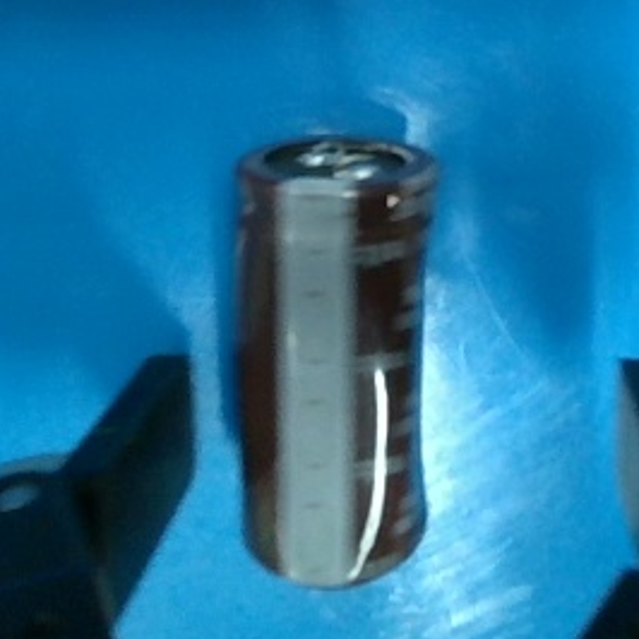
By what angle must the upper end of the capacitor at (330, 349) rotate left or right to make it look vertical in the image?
0 degrees
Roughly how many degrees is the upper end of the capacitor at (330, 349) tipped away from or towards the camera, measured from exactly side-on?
28 degrees towards
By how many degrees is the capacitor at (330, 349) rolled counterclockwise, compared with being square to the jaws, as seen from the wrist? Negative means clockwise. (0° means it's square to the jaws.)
-3
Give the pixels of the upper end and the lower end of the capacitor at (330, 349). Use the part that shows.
(330, 135) and (330, 588)
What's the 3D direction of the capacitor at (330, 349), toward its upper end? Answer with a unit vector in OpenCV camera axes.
x=-0.02, y=-0.91, z=-0.42
